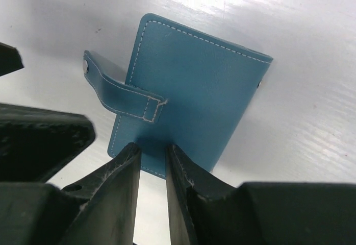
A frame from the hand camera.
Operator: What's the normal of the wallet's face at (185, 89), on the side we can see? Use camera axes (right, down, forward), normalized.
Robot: [-0.02, 0.42, -0.91]
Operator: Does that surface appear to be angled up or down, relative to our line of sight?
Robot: down
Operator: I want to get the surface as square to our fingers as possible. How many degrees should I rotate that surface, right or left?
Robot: turn it 7° right
